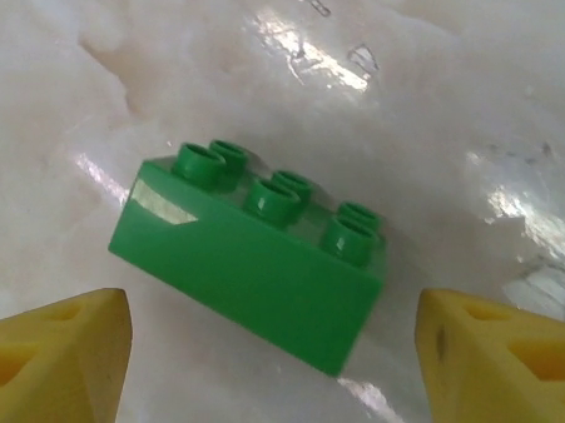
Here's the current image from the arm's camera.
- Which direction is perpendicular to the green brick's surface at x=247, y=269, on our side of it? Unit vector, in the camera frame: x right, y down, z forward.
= x=-0.21, y=0.19, z=-0.96
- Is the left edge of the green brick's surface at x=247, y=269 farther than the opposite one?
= yep
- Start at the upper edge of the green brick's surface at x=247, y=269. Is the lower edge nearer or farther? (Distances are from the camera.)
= farther
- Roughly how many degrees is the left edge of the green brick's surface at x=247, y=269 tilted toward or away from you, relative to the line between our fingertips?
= 13° away from me
